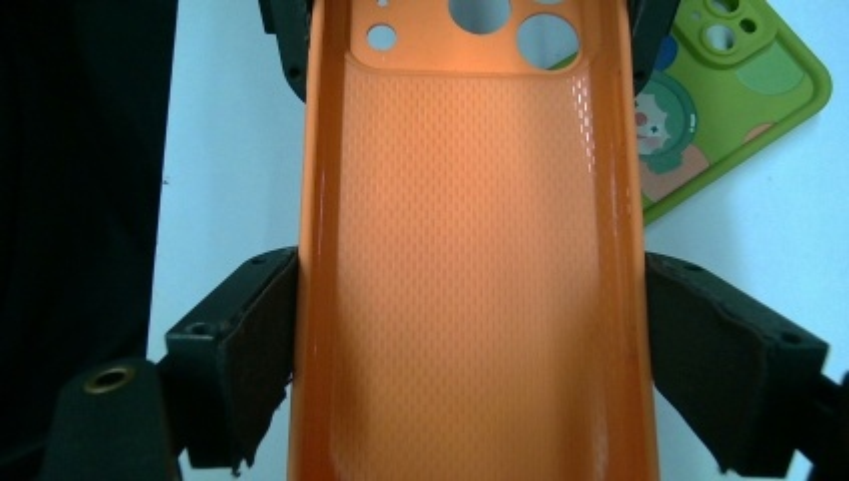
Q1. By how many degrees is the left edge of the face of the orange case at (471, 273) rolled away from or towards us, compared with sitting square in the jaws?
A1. Towards us by 1 degree.

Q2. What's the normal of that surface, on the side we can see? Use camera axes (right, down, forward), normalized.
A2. (0.02, -0.18, -0.98)

